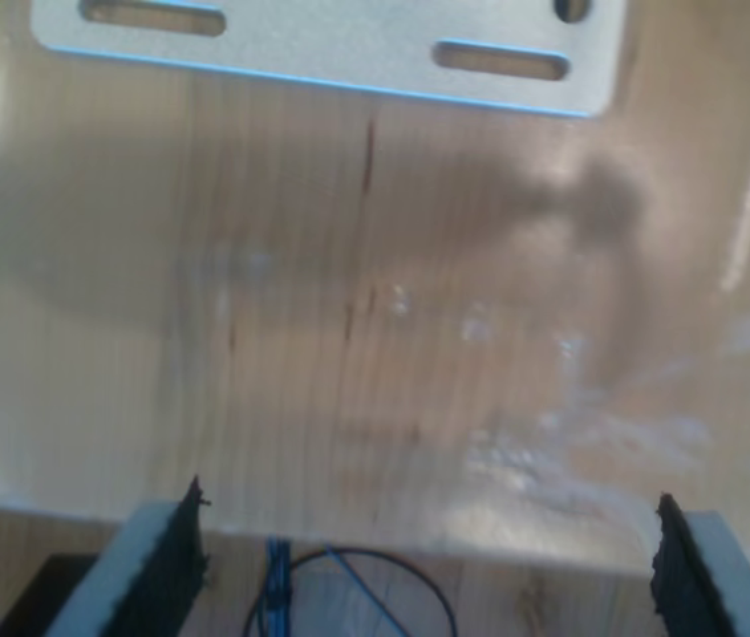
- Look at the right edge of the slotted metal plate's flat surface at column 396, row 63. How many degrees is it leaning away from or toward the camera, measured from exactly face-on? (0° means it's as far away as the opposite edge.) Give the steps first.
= Normal (right, down, forward): [-0.03, 0.16, -0.99]
Result: 0 deg.
